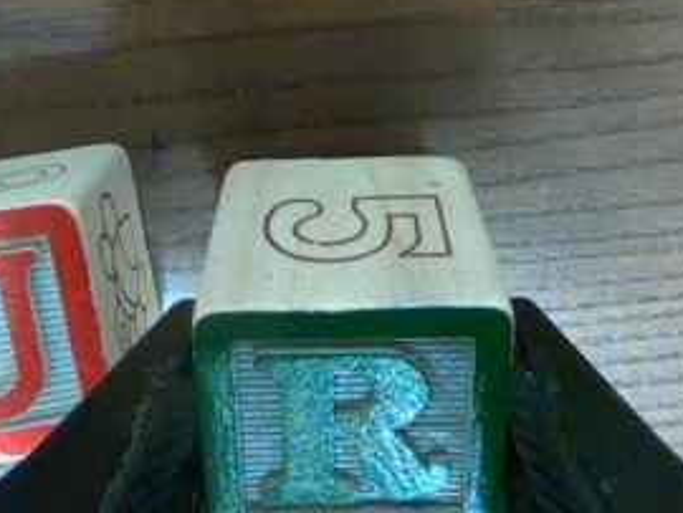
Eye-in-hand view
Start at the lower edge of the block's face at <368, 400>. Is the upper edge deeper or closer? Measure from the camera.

closer

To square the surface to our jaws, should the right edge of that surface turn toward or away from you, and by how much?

0°

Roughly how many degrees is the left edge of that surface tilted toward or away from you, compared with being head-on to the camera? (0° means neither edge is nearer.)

2° toward me

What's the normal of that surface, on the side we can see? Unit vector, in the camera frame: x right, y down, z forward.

x=0.00, y=0.38, z=-0.92

